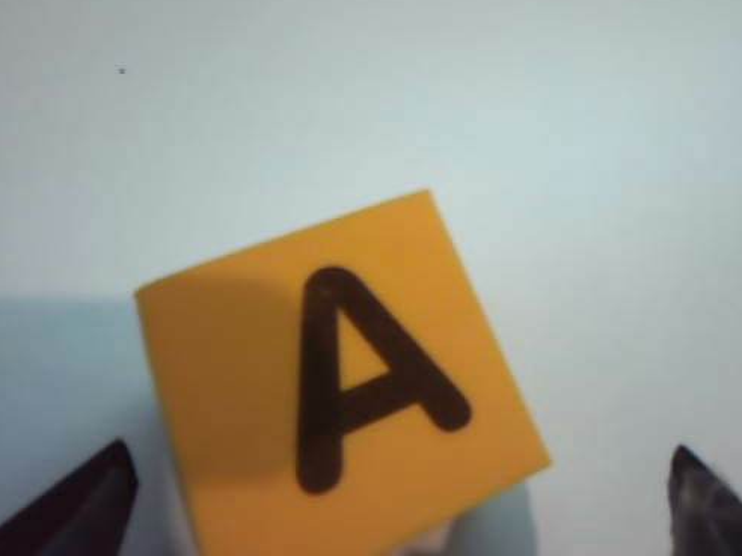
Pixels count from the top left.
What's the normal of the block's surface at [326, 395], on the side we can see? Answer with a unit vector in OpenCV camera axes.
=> x=0.08, y=-0.28, z=-0.96
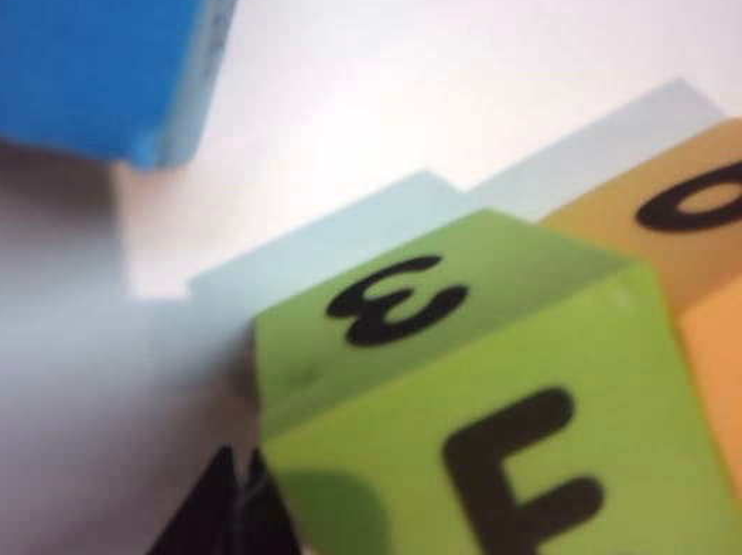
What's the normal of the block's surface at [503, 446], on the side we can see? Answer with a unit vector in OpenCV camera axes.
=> x=0.15, y=0.23, z=-0.96
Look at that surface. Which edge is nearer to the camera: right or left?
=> Left.
